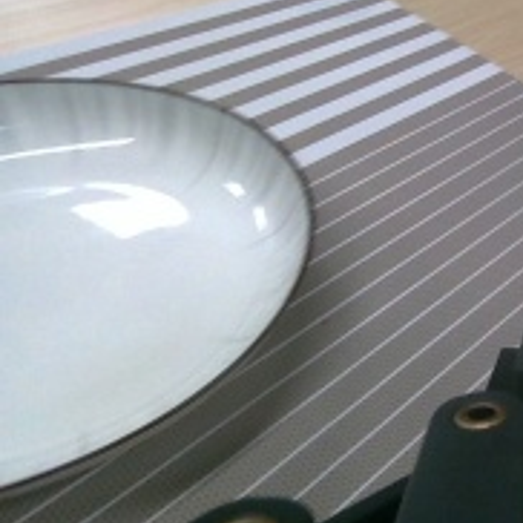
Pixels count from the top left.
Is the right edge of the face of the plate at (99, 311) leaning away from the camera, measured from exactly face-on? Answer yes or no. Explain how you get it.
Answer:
Normal (right, down, forward): [-0.19, -0.65, -0.74]
Result: No.
